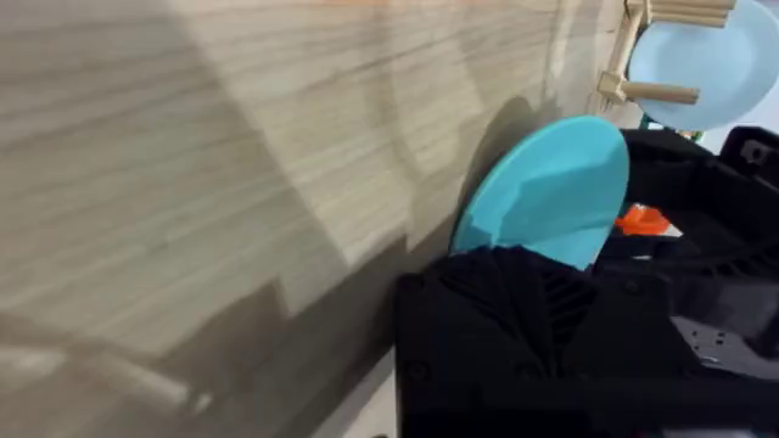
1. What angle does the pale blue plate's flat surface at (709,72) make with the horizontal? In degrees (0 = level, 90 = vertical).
81 deg
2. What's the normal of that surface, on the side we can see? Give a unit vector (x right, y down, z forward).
[-0.40, 0.15, -0.90]
